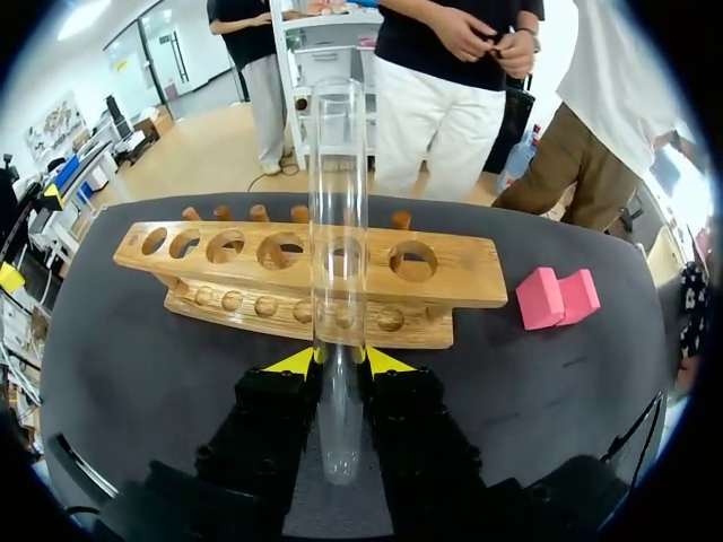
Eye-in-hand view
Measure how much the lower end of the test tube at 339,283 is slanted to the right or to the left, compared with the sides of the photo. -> 0°
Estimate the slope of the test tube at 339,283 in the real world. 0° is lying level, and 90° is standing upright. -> 34°
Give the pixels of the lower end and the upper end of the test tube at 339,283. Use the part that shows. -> 342,484 and 341,79
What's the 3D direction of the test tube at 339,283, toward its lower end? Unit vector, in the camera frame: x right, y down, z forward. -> x=0.00, y=1.00, z=0.06
